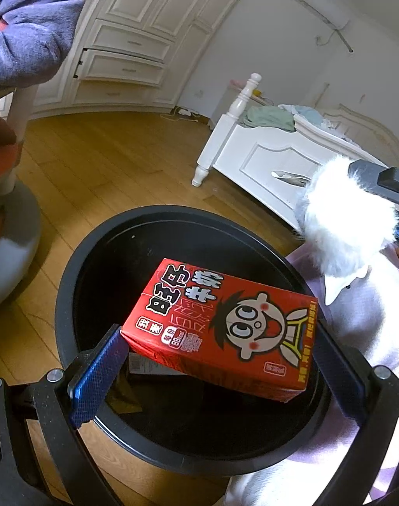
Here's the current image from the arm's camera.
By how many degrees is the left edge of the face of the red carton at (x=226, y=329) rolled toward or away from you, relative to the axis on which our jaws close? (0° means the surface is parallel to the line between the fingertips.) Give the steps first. Normal (right, down, forward): [-0.05, -0.67, -0.74]
Line between the fingertips: [1.00, 0.01, -0.07]
Result: 0°
